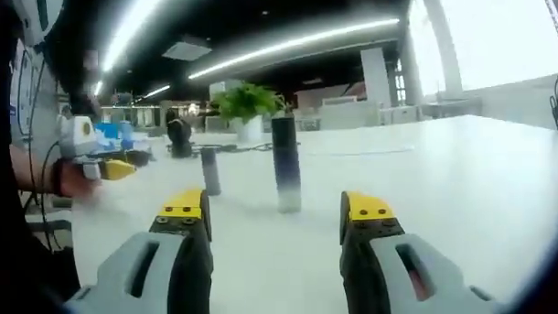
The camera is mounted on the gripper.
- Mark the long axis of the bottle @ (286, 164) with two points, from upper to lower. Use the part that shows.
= (283, 115) and (290, 212)
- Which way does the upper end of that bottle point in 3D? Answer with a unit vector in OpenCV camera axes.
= [-0.08, -0.97, -0.21]
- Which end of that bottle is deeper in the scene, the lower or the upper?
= lower
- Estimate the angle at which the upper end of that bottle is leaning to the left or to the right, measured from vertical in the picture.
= left by 4°
